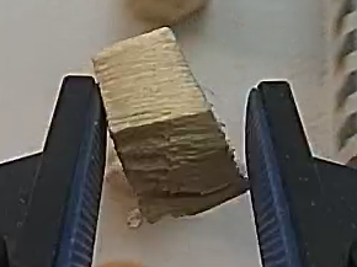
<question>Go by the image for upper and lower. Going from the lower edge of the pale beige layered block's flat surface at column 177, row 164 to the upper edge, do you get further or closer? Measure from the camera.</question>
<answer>Closer.</answer>
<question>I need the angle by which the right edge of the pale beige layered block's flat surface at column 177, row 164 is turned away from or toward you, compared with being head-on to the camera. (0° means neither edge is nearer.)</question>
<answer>4° away from me.</answer>
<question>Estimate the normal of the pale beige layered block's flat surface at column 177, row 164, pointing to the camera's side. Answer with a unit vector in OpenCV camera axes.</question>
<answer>[0.05, 0.65, -0.76]</answer>
